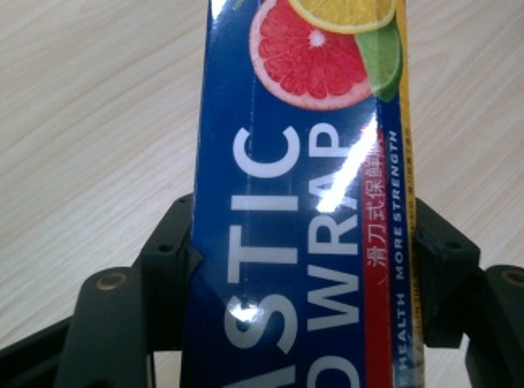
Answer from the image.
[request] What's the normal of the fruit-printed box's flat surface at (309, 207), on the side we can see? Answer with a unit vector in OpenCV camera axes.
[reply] (-0.02, -0.22, -0.98)
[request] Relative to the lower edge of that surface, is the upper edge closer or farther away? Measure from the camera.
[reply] farther away
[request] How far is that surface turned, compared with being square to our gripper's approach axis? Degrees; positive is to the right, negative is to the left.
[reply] -1
